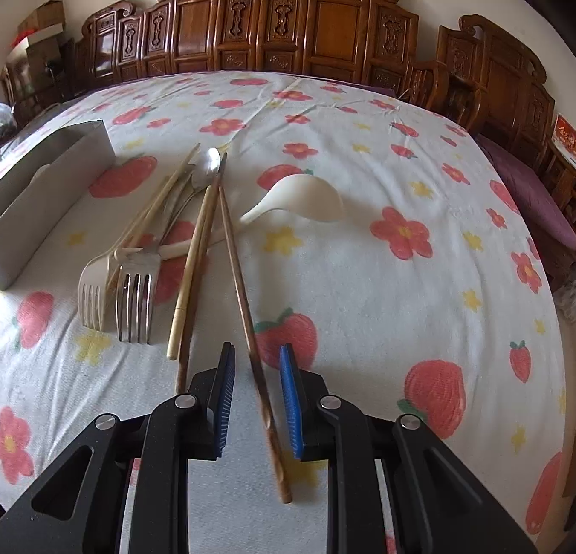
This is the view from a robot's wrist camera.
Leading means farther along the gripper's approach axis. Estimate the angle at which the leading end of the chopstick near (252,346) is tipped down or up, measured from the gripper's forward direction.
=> 43 degrees up
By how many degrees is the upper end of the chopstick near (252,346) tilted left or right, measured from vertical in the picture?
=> 12 degrees left
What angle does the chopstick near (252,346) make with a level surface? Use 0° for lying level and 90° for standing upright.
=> 1 degree
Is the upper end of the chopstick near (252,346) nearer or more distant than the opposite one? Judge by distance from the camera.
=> more distant
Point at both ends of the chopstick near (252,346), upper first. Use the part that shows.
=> (220,186) and (288,503)
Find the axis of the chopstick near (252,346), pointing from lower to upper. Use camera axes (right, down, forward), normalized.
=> [-0.26, -0.80, 0.53]
